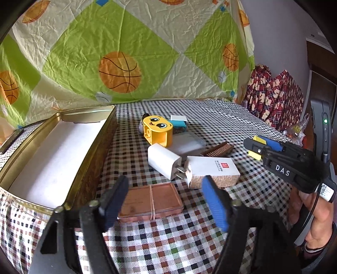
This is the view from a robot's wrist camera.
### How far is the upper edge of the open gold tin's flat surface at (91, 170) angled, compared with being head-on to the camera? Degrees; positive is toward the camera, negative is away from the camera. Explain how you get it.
Normal (right, down, forward): (0.98, -0.02, 0.17)
Result: -1

